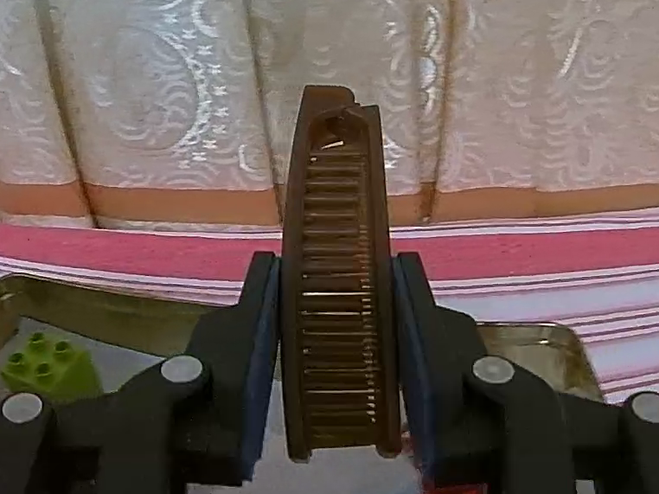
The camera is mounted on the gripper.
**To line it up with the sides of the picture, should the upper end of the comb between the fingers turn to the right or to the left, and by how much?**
0°

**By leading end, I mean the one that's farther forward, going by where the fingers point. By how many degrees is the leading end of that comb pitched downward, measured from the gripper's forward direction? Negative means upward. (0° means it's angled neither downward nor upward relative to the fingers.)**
-35

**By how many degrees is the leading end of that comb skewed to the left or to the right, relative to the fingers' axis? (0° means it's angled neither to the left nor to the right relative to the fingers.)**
1° right

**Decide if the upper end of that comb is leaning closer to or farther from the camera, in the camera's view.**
farther

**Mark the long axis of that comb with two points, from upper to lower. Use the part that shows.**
x=338, y=86 and x=337, y=461

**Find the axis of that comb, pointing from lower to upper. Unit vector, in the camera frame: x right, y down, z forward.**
[0.01, -0.89, 0.46]

